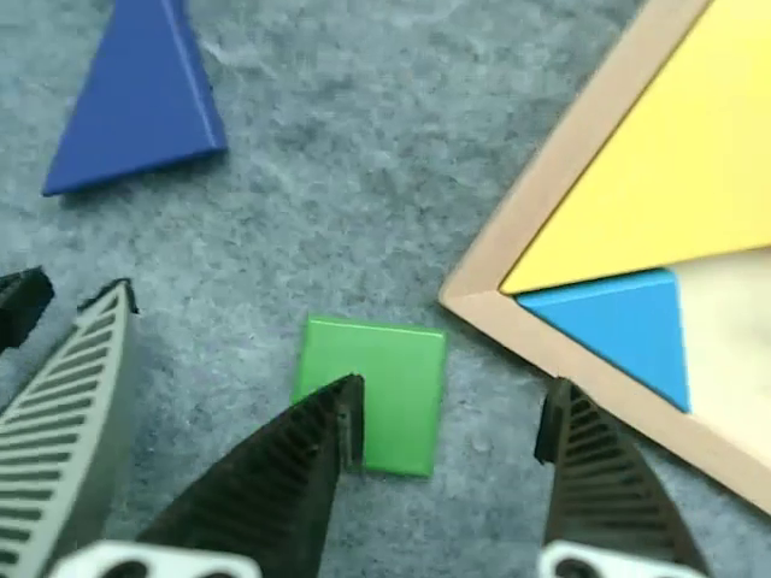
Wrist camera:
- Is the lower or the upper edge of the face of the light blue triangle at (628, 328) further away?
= Lower.
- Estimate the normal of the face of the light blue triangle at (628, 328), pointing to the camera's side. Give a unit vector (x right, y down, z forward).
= [-0.12, 0.18, -0.98]
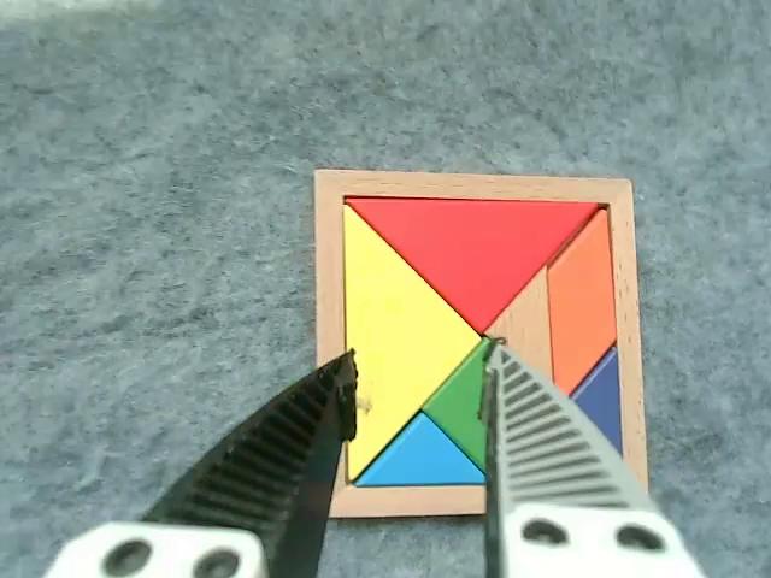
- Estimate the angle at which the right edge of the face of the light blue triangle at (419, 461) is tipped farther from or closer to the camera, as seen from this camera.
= Farther by 10°.
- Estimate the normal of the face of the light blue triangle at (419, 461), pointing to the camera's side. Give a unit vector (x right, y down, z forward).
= [0.12, -0.13, -0.98]
